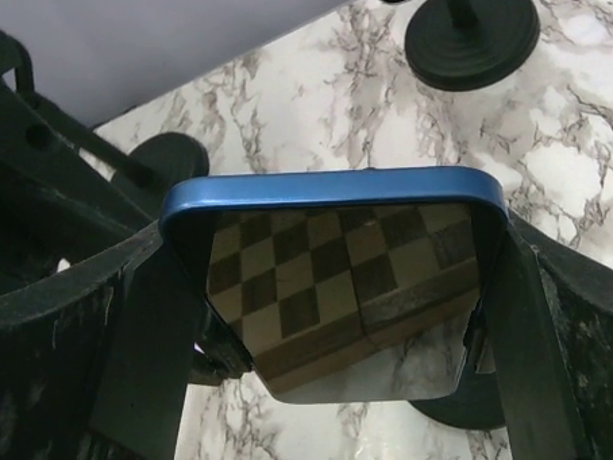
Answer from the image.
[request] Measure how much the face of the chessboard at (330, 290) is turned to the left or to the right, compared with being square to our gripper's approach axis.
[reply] 1 degree right.
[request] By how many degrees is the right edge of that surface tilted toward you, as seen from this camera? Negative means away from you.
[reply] 3
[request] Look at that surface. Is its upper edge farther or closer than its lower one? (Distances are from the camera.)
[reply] Closer.
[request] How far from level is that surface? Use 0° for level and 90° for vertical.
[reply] 83 degrees.
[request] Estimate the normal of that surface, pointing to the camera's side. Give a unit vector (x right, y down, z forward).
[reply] [-0.05, 0.85, -0.53]
